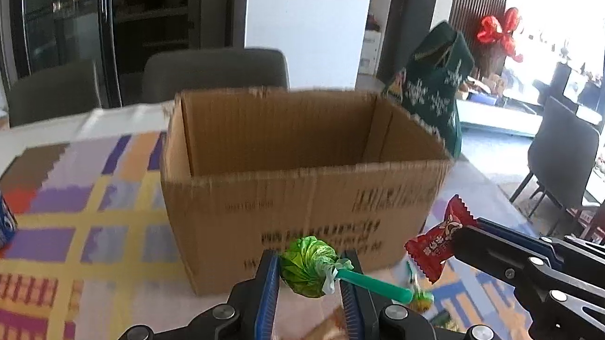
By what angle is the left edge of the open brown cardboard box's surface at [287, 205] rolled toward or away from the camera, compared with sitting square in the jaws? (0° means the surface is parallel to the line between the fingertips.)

14° toward the camera

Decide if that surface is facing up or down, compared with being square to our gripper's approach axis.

down

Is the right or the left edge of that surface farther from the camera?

the right edge

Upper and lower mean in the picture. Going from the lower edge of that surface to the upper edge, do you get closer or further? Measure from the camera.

closer

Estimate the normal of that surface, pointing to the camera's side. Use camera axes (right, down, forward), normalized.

(0.24, 0.61, -0.76)

